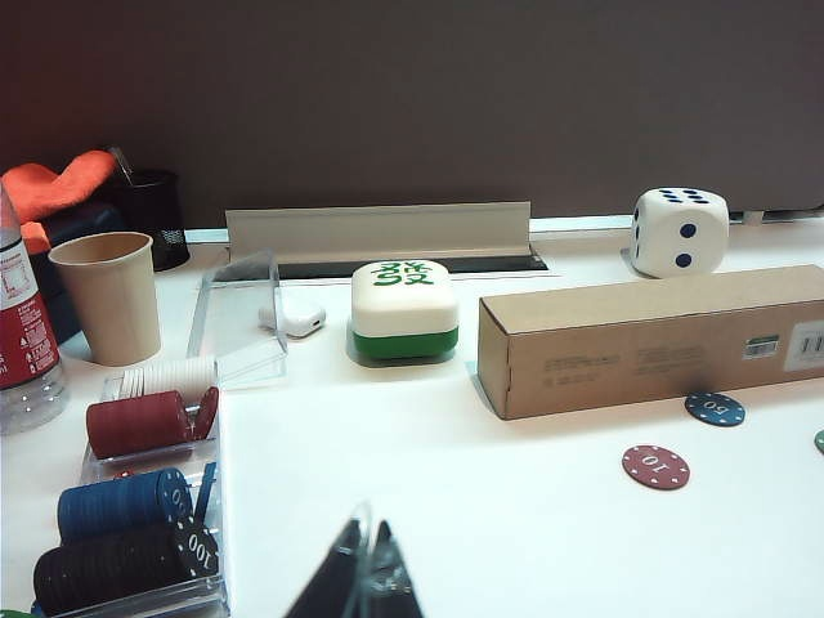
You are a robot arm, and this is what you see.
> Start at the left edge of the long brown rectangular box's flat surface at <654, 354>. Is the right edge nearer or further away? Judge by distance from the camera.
Further away.
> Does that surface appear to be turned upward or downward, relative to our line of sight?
Down.
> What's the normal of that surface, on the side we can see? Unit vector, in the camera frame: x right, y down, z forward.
x=0.18, y=0.38, z=-0.91
